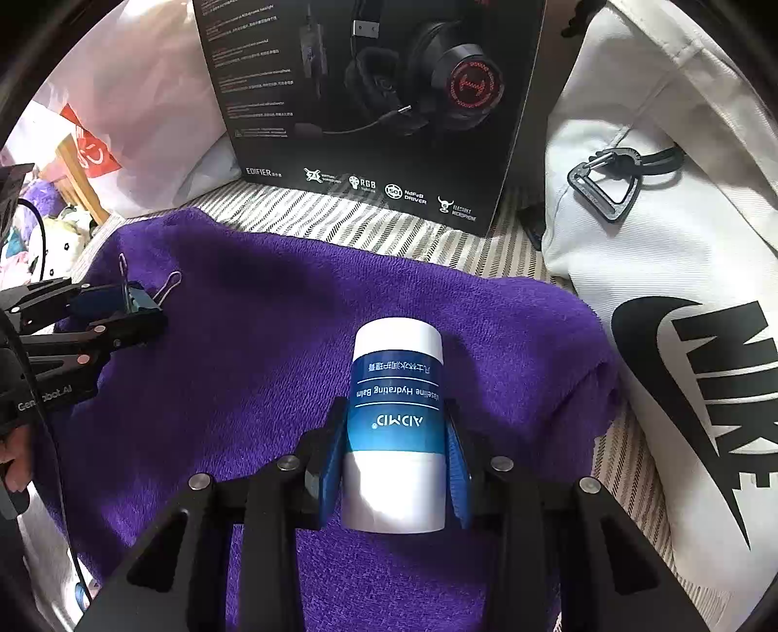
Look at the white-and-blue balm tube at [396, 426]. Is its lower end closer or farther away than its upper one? Closer.
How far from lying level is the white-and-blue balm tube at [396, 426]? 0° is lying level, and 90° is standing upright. 2 degrees.
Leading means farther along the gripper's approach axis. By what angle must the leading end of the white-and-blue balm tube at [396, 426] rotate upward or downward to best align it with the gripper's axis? Turn it down by 47 degrees.
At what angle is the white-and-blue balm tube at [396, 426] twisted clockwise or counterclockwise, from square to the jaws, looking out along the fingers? CCW by 1 degree.
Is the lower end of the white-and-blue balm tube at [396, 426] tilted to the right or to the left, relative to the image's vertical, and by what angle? Right by 1 degree.
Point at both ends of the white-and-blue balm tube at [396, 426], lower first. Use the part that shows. [398, 533] and [394, 318]
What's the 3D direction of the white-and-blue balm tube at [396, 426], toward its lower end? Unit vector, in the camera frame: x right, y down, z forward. (0.01, 0.86, -0.51)
